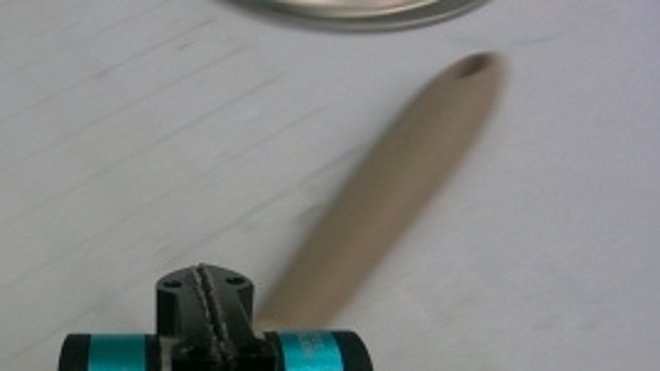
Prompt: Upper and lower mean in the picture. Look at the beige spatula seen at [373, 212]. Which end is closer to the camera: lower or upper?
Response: lower

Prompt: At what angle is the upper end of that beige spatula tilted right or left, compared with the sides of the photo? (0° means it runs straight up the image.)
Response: 37° right

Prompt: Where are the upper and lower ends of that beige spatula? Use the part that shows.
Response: [492, 54] and [276, 341]

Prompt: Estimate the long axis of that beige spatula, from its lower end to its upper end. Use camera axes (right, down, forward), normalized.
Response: (0.47, -0.61, 0.64)

